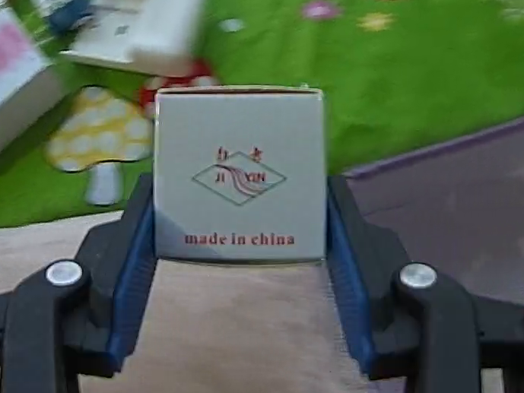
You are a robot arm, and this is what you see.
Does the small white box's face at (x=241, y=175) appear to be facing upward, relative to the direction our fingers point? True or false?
true
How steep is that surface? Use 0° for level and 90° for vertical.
18°
